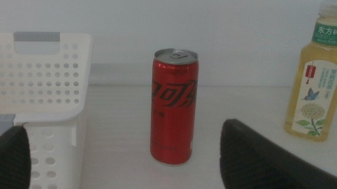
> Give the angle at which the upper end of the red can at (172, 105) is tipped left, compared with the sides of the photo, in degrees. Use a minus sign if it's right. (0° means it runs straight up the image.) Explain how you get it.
Ends: upper (173, 49); lower (172, 164)
Result: -1
